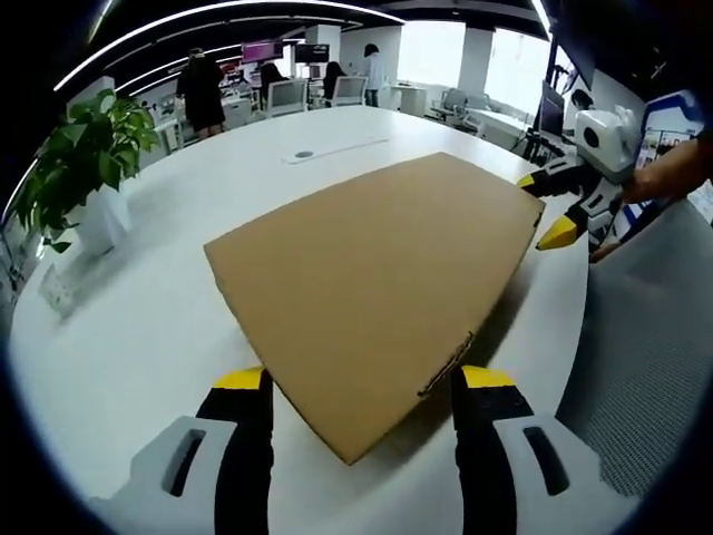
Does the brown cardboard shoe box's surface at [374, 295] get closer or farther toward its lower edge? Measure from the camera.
Closer.
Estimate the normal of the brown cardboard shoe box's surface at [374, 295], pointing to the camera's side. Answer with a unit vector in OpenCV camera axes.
[0.04, -0.65, -0.76]
